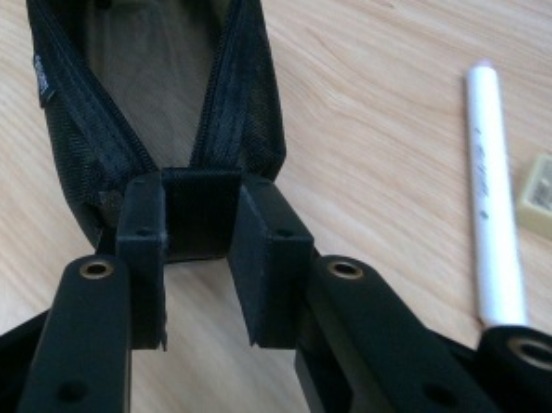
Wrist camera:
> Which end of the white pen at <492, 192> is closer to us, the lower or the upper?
Lower.
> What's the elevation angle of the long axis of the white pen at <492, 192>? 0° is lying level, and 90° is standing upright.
0°.
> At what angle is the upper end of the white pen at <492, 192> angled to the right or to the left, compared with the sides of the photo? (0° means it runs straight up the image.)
5° left.
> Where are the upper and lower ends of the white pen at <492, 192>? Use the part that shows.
<481, 61> and <503, 328>
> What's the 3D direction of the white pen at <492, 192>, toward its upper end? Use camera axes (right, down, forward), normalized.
[0.21, -0.80, 0.56]
